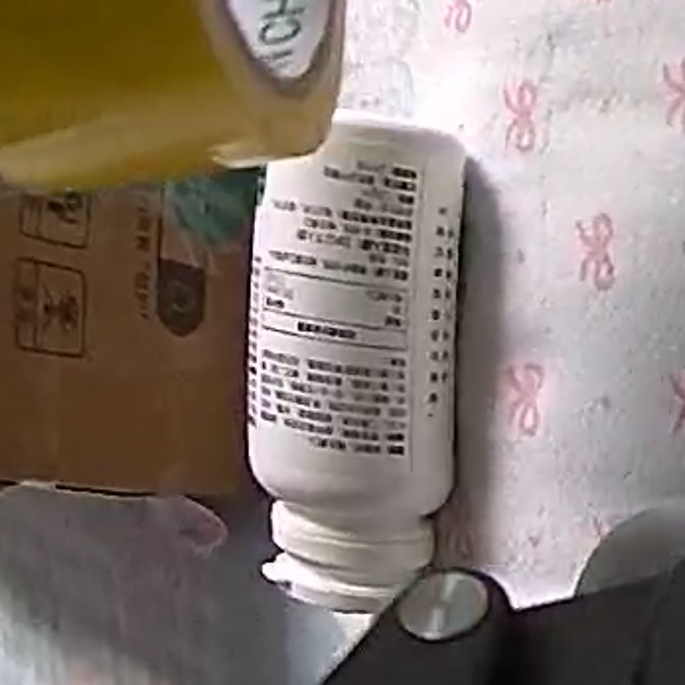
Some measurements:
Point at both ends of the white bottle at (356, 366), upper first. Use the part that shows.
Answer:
(380, 118) and (355, 615)
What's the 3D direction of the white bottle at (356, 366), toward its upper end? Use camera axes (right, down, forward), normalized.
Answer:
[0.11, -0.98, -0.13]
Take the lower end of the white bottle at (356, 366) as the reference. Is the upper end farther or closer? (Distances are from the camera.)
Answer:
Closer.
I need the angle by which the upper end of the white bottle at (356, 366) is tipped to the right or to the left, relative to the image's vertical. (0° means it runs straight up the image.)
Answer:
3 deg to the right.
